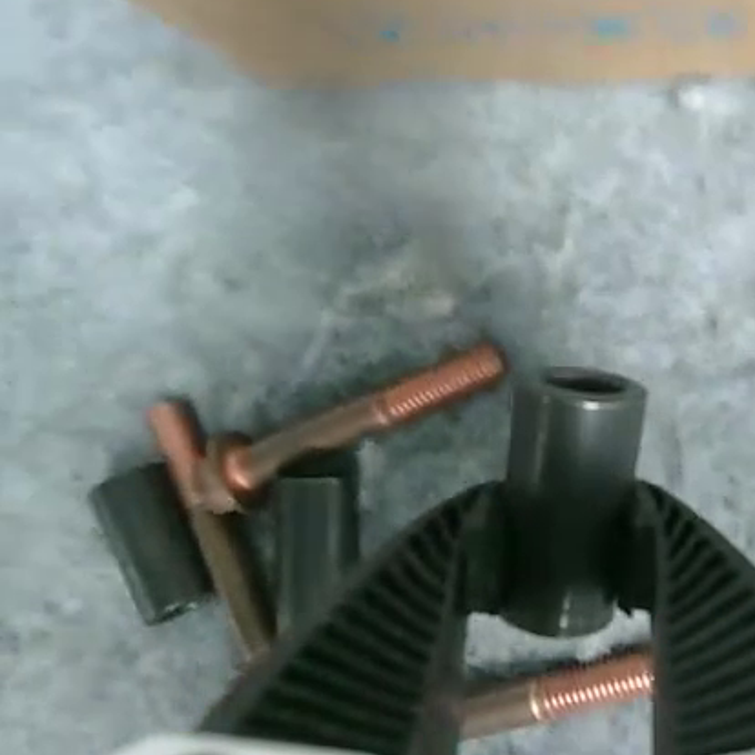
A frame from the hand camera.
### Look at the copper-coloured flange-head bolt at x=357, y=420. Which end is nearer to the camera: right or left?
the right end

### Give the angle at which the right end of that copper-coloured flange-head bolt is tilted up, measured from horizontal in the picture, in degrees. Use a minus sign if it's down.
21

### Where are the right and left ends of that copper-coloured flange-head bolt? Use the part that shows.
x=505, y=362 and x=190, y=485

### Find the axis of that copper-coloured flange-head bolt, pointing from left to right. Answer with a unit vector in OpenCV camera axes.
(0.87, -0.35, -0.34)

